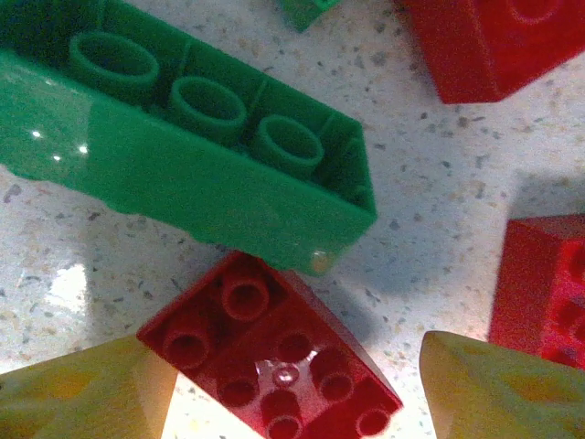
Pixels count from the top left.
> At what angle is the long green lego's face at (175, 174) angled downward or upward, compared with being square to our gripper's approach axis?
12 degrees downward
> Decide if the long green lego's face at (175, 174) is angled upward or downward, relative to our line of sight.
downward
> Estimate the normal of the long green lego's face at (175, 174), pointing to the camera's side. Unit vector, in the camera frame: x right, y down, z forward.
[0.03, 0.63, -0.78]
